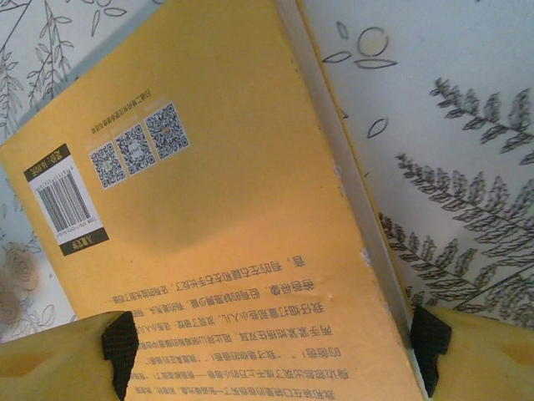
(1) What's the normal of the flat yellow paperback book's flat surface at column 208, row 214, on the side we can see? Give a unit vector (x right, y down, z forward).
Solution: x=-0.41, y=0.26, z=-0.87
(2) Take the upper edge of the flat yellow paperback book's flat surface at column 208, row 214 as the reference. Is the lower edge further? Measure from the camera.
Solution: Yes
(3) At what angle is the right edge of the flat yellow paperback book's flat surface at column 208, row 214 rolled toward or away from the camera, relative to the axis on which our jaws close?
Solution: Toward the camera by 24°
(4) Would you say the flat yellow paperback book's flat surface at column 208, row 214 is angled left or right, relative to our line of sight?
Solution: Left
